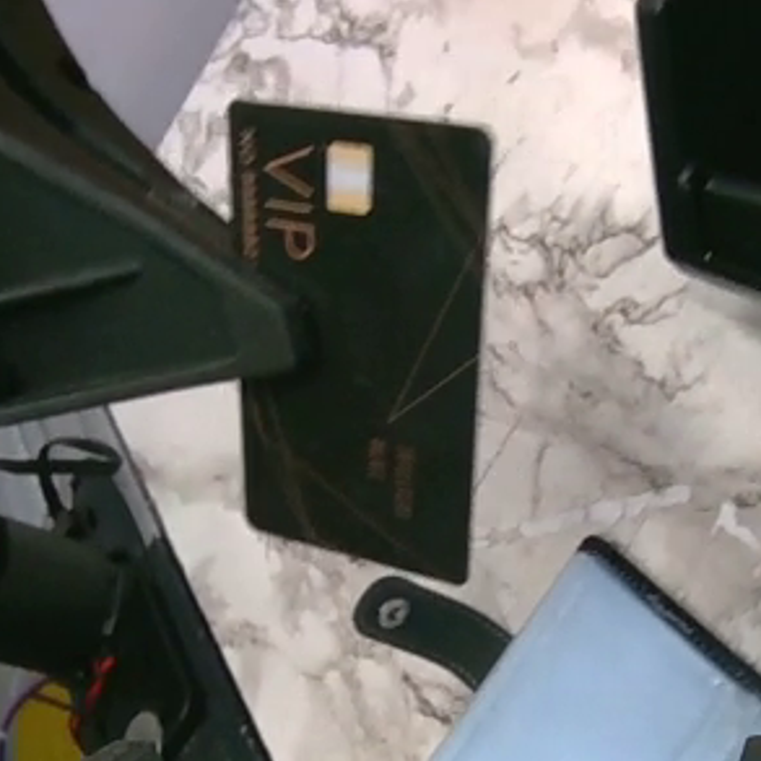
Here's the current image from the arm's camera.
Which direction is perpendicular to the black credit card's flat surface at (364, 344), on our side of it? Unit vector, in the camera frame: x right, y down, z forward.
(-0.51, 0.23, -0.83)

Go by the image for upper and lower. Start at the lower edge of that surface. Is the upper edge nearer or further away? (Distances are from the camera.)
Nearer

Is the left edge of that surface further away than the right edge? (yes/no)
Yes

